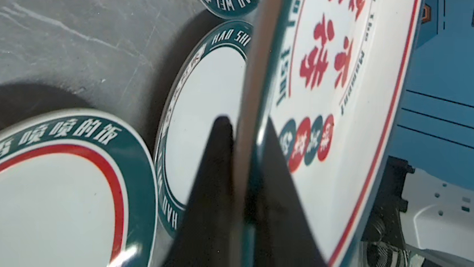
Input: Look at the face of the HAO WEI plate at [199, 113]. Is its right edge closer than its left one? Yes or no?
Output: No
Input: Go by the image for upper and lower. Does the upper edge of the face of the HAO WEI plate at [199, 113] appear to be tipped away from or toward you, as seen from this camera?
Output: Toward
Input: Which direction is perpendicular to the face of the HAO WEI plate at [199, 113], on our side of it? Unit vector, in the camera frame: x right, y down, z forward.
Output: x=0.83, y=0.28, z=-0.48
